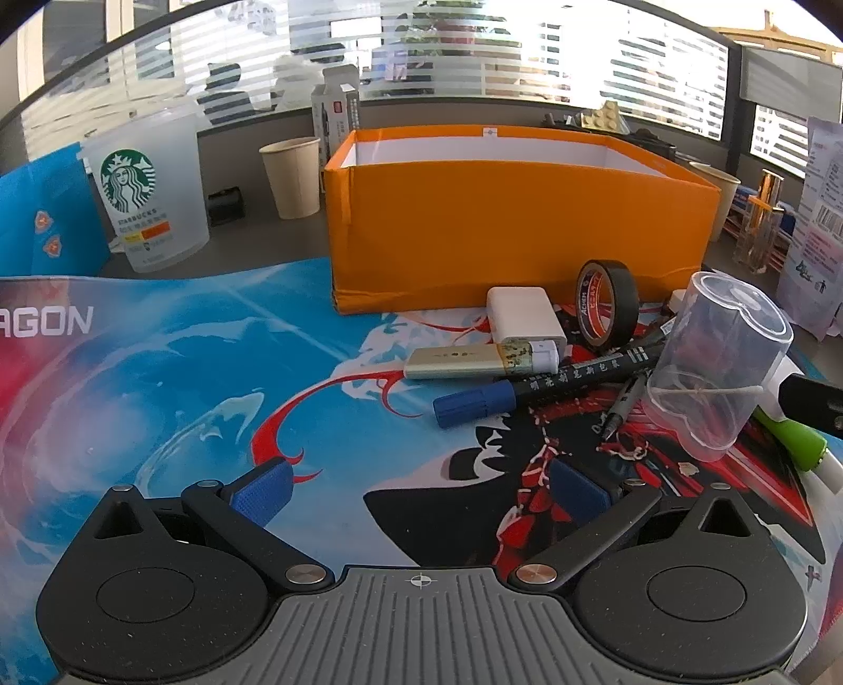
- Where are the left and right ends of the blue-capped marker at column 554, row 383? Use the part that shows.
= column 434, row 416 and column 671, row 347
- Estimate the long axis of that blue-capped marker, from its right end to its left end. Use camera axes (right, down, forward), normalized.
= x=-0.97, y=0.23, z=-0.10
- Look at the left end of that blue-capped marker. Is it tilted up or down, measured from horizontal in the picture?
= down
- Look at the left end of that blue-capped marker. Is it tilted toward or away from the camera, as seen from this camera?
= toward
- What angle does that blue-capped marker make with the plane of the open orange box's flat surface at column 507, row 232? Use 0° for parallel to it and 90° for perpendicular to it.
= 9°
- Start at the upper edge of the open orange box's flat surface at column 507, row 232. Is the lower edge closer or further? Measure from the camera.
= further
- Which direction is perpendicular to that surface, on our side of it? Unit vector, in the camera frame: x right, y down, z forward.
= x=0.06, y=0.59, z=-0.80
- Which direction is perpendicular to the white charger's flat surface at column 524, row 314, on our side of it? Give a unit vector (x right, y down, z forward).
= x=-0.08, y=-0.77, z=-0.64
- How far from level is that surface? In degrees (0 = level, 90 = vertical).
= 4°
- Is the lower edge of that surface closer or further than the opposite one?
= closer
